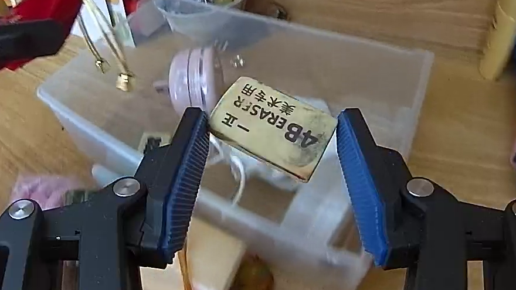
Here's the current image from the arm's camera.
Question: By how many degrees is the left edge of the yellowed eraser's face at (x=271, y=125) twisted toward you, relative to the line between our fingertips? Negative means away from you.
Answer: 1

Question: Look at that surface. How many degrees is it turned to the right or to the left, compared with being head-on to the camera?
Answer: to the right by 2°

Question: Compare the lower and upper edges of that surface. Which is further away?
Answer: the upper edge

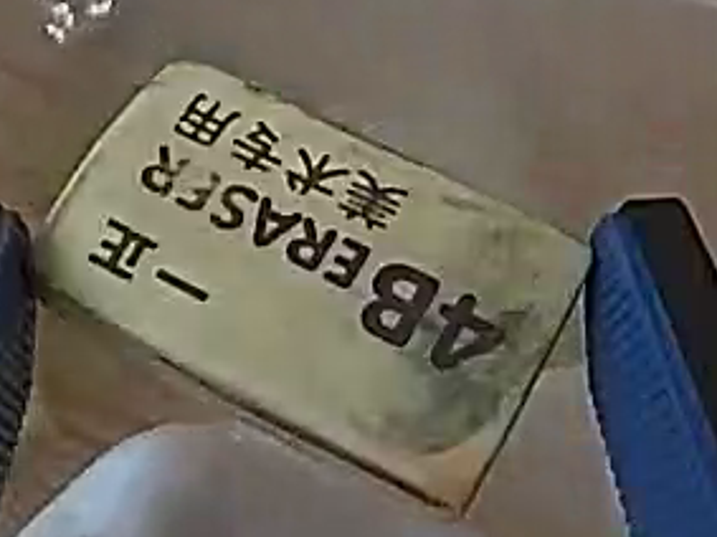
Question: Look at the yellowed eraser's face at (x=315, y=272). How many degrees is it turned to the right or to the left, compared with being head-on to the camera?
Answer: to the left by 1°

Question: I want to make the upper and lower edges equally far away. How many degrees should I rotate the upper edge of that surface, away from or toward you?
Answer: turn it toward me by 17°

